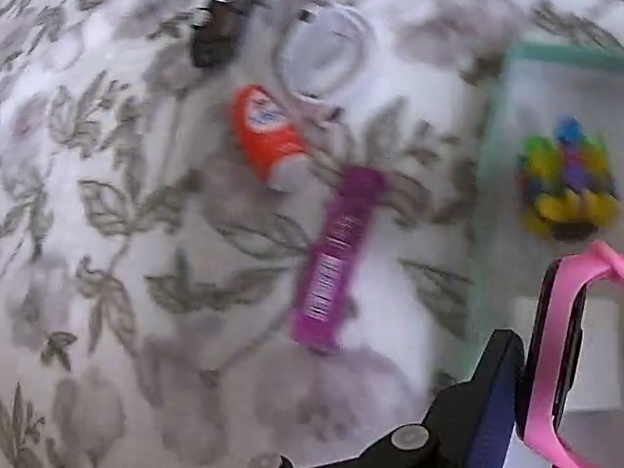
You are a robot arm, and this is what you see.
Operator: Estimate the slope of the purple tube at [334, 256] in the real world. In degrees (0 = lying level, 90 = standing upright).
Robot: 1 degree.
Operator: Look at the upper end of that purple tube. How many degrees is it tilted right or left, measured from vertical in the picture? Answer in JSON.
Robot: {"direction": "right", "degrees": 17}
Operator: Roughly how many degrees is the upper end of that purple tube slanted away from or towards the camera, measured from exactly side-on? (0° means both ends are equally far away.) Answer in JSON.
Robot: {"direction": "away", "degrees": 9}
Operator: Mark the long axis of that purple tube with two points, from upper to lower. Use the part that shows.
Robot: [364, 165] and [309, 349]
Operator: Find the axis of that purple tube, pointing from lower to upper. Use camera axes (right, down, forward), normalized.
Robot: [0.33, -0.93, 0.17]
